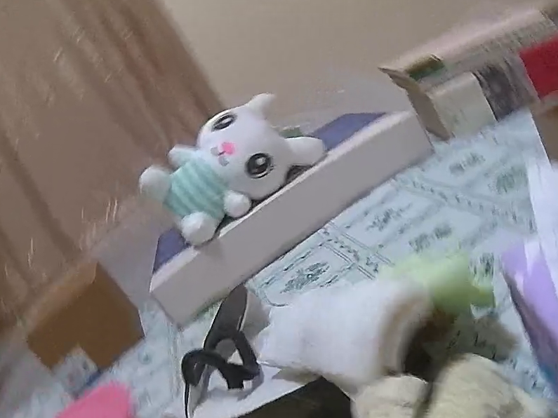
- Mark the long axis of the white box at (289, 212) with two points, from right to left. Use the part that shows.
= (422, 124) and (164, 310)
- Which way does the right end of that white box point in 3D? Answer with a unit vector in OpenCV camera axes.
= (0.81, -0.58, 0.07)
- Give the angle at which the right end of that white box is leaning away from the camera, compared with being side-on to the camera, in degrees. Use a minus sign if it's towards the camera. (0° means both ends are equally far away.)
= 5
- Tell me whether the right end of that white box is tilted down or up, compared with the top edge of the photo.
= Up
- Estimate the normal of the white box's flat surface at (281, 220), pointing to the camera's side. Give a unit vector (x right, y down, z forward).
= (0.10, 0.05, -0.99)
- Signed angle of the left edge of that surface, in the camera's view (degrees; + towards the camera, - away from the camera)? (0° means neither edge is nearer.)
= 6
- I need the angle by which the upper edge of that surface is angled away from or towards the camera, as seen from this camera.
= 4° towards
